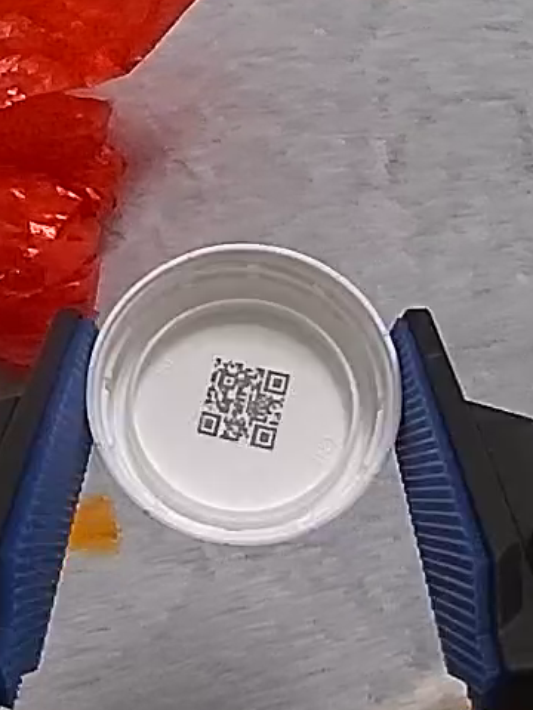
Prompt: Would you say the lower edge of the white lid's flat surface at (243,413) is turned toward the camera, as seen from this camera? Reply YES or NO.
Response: YES

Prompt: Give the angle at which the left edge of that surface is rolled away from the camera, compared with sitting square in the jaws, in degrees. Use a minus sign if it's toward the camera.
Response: 3

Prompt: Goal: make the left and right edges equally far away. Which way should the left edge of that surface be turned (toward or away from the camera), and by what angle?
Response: turn it toward the camera by 2 degrees

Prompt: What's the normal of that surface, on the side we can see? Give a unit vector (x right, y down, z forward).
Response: (-0.02, -0.36, -0.93)

